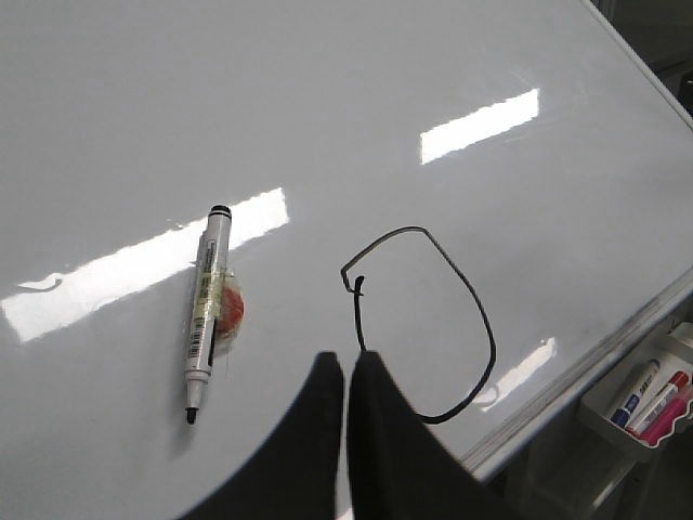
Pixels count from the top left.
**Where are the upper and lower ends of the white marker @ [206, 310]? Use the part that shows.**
[221, 205] and [190, 424]

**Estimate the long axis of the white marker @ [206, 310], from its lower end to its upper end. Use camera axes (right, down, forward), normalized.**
x=-0.02, y=-0.85, z=0.53

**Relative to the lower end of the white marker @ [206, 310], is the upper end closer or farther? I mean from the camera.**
farther

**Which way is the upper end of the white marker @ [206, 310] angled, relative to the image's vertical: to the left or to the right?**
to the right

